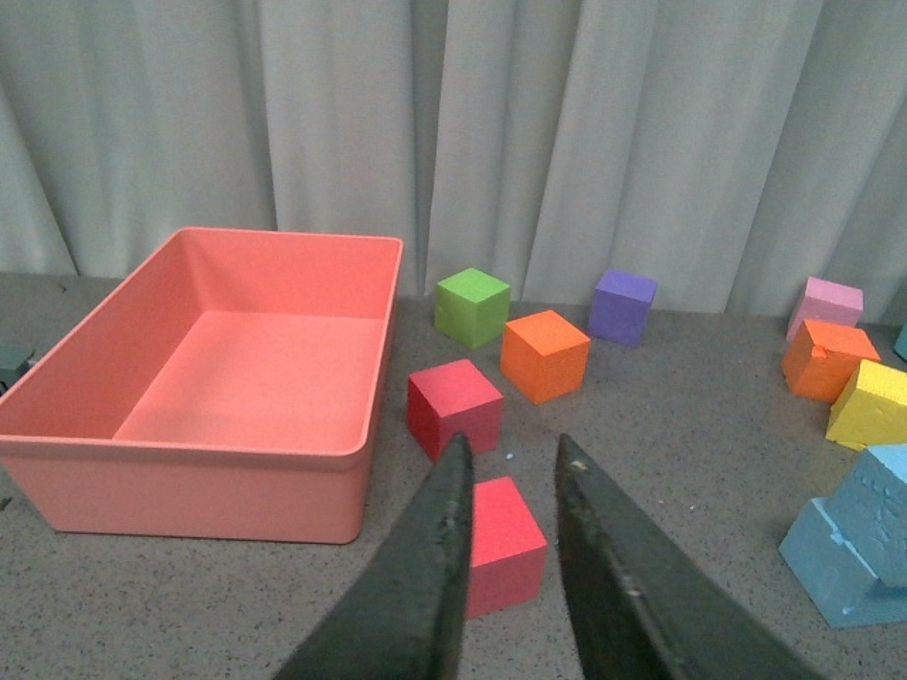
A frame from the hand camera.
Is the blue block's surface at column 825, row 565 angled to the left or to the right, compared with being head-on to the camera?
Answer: left
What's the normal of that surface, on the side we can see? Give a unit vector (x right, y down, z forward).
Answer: [-0.99, 0.02, -0.15]
